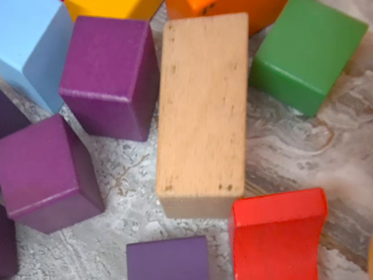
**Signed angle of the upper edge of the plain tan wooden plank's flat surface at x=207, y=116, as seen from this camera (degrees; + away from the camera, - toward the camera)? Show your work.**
Normal (right, down, forward): (-0.07, -0.45, -0.89)
Result: 30

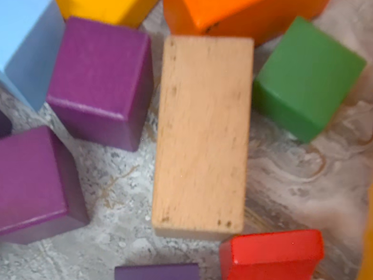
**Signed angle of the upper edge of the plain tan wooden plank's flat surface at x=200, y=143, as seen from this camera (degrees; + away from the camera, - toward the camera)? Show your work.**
Normal (right, down, forward): (0.04, -0.37, -0.93)
Result: 21

